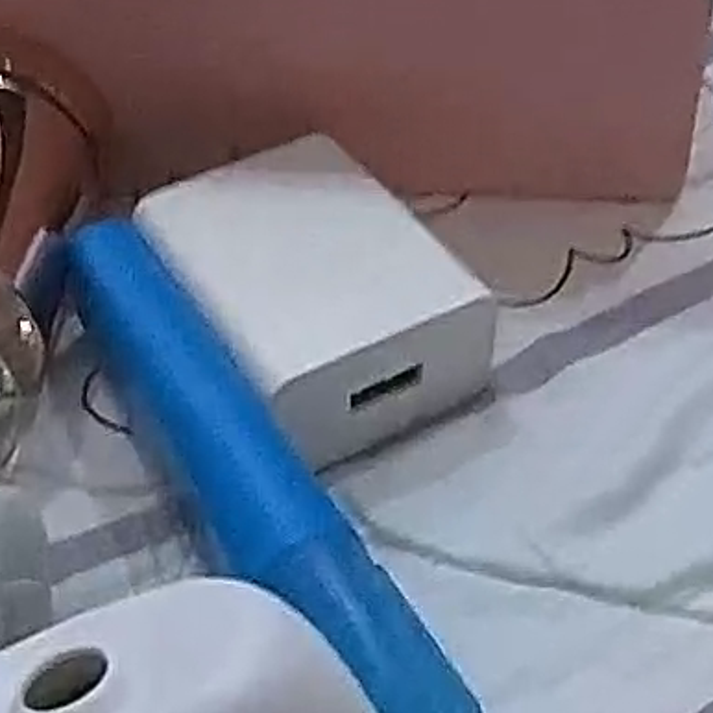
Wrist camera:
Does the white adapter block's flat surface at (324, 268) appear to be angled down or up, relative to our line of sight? up
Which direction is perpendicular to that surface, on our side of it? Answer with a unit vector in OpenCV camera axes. (-0.02, -0.69, -0.73)
